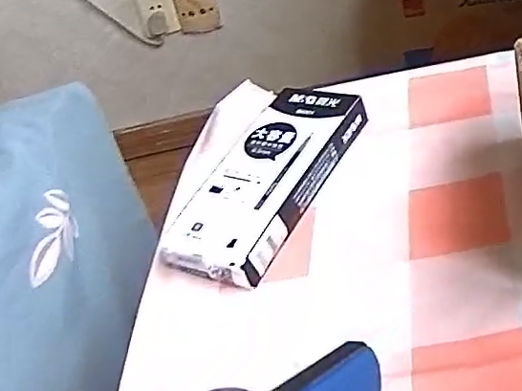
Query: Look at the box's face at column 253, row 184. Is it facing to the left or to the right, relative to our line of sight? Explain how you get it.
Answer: Normal (right, down, forward): (-0.31, -0.73, -0.61)
Result: left
